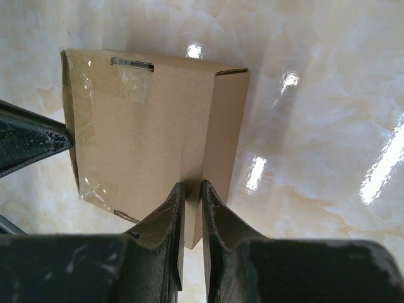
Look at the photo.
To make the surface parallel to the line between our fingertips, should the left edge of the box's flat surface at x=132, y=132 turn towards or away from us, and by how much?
turn it towards us by 25 deg
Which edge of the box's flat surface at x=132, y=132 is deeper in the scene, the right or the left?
the left edge
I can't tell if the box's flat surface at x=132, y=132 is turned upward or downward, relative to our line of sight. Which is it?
downward
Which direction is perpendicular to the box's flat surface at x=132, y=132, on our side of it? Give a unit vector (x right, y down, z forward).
[-0.42, 0.31, -0.85]
